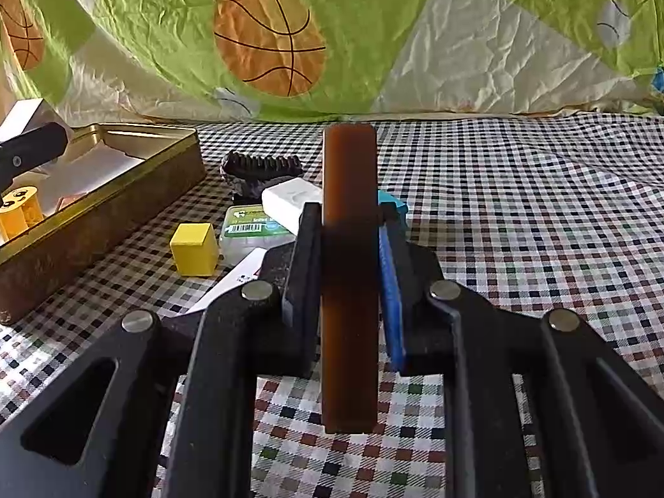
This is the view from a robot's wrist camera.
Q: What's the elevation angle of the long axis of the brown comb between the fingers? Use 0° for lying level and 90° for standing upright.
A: 50 deg
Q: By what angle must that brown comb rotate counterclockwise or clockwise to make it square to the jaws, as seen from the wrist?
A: turn it 1 deg CW
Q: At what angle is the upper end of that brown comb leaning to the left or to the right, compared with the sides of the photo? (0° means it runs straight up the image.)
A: 1 deg left
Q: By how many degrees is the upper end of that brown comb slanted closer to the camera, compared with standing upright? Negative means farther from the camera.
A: -39
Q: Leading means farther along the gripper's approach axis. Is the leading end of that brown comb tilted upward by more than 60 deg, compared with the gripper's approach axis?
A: no
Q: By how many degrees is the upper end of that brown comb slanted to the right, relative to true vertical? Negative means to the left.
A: 4
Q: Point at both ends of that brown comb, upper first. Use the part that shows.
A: (349, 124) and (353, 434)
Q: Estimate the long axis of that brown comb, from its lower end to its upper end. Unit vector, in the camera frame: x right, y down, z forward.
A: x=0.00, y=-1.00, z=0.06
